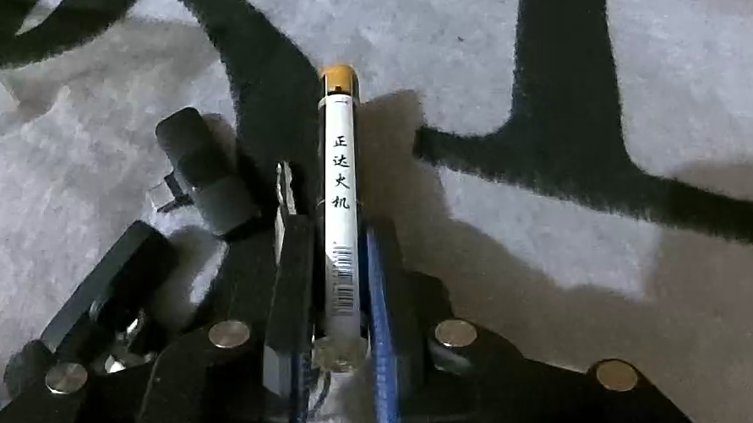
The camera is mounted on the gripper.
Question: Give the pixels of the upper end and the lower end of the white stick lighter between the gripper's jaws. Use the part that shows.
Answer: column 338, row 64 and column 342, row 371

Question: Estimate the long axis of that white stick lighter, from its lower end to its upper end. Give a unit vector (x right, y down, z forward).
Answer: (-0.04, -0.93, 0.38)

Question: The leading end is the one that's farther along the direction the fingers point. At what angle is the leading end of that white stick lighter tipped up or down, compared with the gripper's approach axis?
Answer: Up by 42 degrees

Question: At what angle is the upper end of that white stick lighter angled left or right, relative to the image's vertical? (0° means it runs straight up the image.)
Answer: Left by 1 degree

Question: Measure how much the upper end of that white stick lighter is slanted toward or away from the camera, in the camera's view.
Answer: Away by 23 degrees

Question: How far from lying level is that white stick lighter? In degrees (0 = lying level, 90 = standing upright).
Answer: 2 degrees

